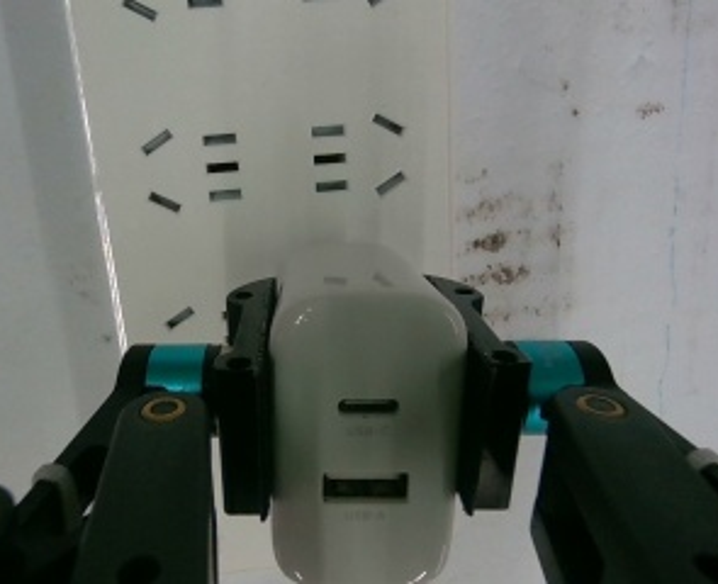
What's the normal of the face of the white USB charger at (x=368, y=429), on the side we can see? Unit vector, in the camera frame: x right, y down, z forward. [0.16, 0.20, -0.97]
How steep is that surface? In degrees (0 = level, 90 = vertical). 3°
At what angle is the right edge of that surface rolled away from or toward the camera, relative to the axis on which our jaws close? away from the camera by 2°
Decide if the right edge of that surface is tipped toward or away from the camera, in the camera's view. away from the camera
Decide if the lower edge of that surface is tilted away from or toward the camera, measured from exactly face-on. away from the camera
